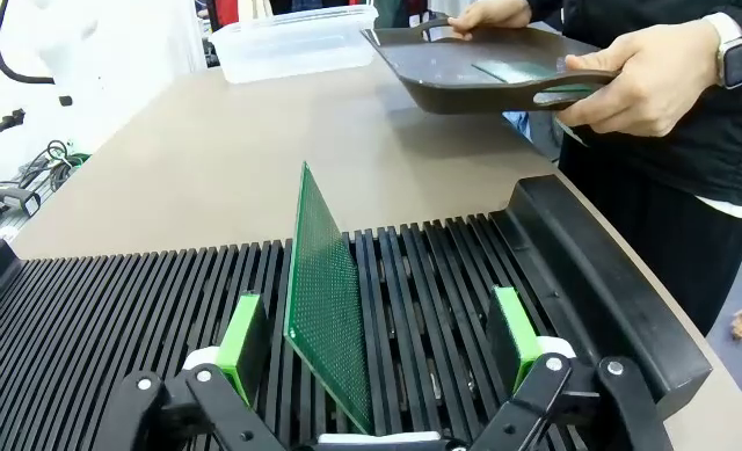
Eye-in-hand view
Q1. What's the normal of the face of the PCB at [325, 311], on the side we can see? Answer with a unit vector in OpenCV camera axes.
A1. (0.94, -0.32, -0.12)

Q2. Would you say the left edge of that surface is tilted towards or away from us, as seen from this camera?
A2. towards us

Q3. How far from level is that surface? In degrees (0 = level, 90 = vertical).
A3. 75 deg

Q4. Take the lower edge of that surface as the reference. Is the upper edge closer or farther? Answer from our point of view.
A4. farther

